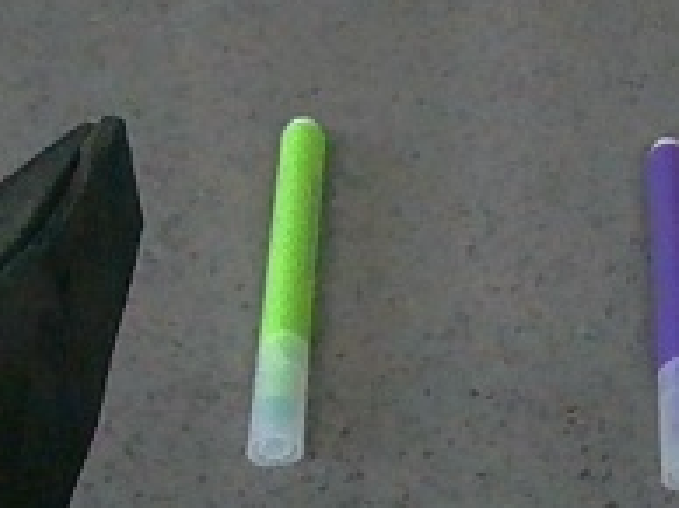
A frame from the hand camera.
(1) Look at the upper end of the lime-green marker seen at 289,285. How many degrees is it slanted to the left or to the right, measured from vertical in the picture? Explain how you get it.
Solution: Ends: upper 303,117; lower 275,464
Result: 5° right
